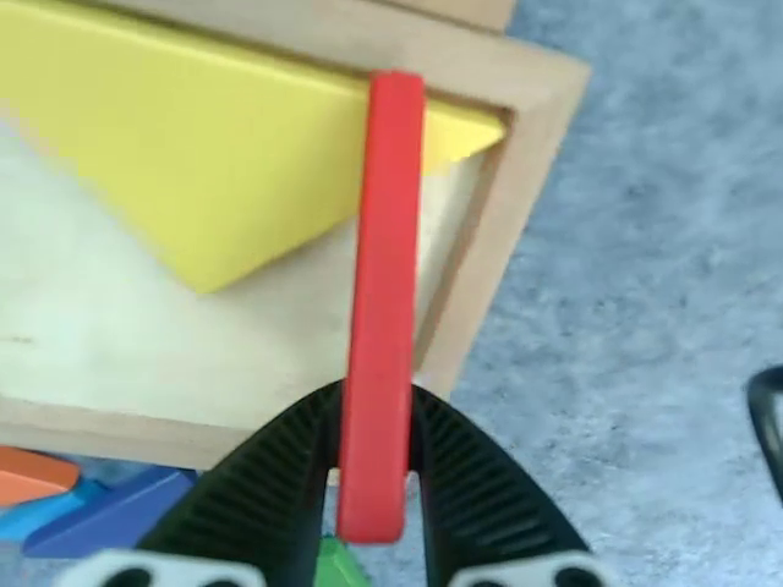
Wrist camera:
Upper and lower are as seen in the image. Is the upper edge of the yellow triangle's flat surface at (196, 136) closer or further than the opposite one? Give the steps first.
Normal (right, down, forward): (0.02, 0.58, -0.81)
Result: closer

